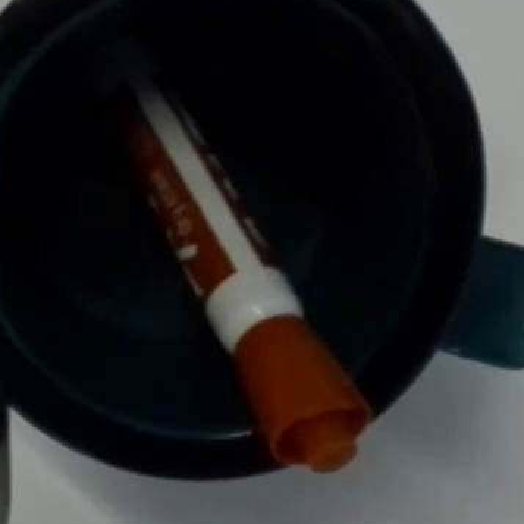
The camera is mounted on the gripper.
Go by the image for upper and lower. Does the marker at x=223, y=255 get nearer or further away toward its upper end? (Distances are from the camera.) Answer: further away
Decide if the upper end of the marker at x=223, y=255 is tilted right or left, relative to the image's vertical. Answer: left
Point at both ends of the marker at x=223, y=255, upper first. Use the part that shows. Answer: x=108, y=45 and x=339, y=467
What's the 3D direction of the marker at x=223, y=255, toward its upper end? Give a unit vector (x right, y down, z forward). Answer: x=-0.39, y=-0.69, z=0.61
